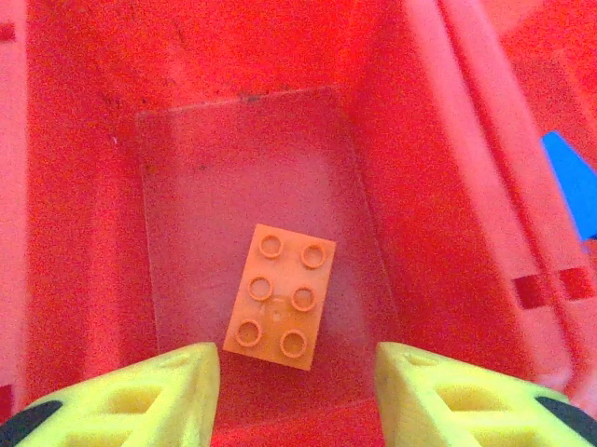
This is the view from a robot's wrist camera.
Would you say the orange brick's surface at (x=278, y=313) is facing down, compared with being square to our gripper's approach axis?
nope
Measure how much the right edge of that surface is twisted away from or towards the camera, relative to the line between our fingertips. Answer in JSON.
{"direction": "away", "degrees": 2}
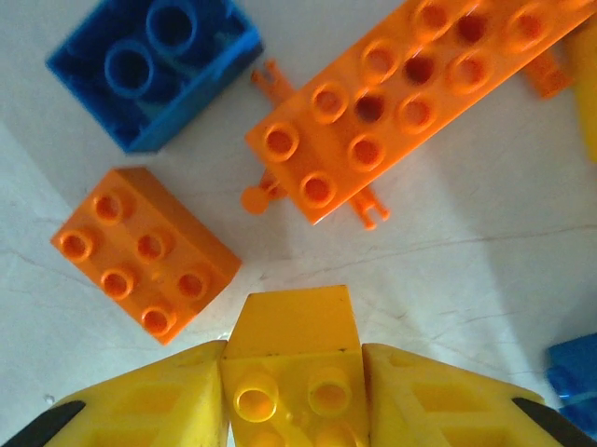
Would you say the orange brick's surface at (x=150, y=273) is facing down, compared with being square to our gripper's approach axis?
nope
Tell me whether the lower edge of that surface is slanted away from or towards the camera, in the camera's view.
away
